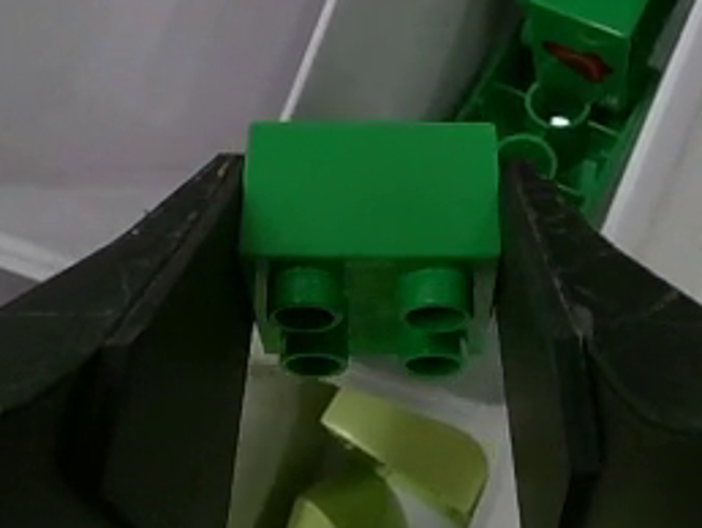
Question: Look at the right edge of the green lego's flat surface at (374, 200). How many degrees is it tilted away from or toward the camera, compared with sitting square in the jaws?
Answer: 0 deg.

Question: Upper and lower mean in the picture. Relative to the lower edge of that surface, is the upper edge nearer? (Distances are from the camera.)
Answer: No.

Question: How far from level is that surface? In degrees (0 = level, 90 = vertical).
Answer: 34 deg.

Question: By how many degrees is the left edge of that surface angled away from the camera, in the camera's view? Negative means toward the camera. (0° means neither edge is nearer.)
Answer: 2

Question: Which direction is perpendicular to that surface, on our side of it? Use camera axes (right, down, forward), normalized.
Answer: [-0.05, -0.39, -0.92]

